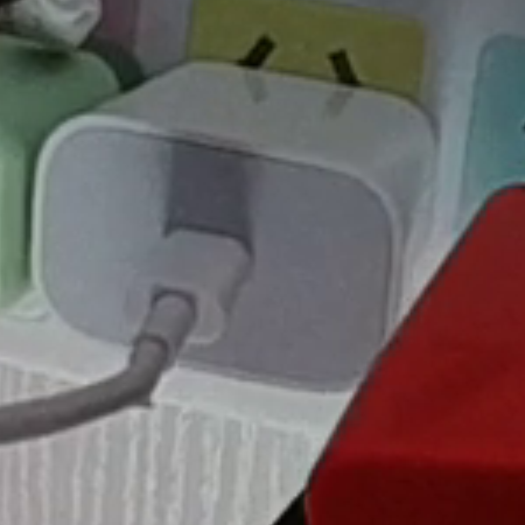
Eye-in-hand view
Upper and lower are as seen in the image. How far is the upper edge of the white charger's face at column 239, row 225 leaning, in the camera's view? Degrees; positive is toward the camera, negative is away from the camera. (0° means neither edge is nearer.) 18
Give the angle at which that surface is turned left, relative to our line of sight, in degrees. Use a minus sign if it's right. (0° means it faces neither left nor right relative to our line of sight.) 19
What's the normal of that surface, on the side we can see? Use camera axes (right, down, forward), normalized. x=-0.29, y=0.32, z=-0.90
